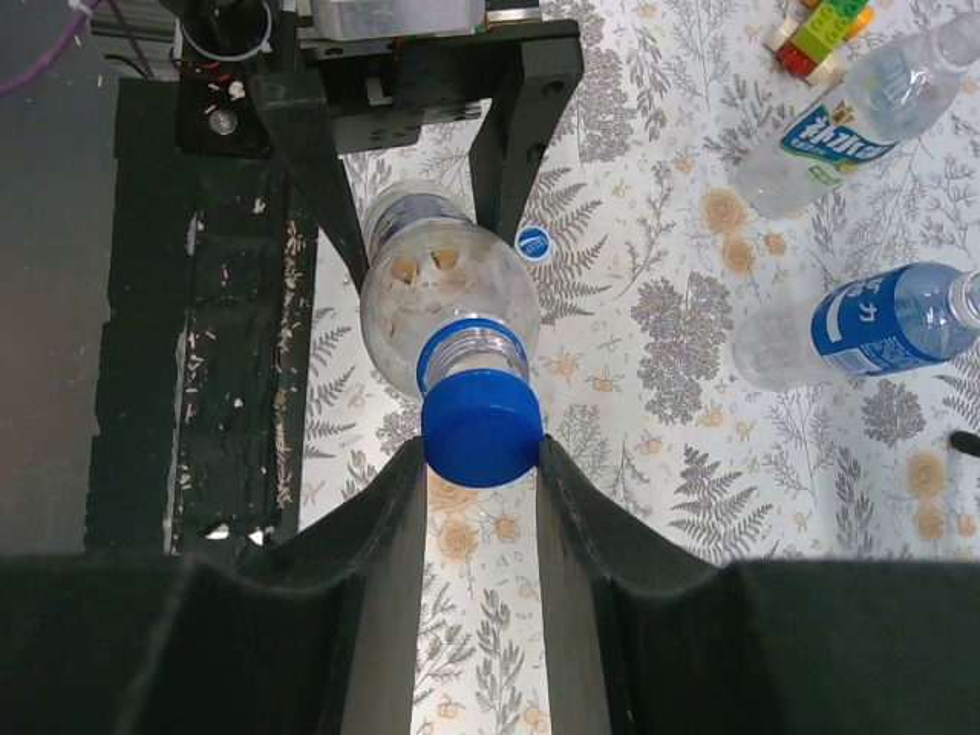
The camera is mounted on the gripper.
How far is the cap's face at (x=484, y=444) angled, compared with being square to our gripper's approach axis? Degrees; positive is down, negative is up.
-16
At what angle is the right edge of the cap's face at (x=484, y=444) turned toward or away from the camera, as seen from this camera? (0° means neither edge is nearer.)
5° away
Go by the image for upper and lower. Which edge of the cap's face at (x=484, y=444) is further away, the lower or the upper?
Lower
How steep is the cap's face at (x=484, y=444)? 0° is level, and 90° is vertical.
41°
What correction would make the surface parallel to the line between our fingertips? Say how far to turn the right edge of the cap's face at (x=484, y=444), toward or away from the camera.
Turn it 5° toward the camera
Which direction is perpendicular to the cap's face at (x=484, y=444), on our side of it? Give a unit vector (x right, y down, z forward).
[0.08, 0.55, -0.83]
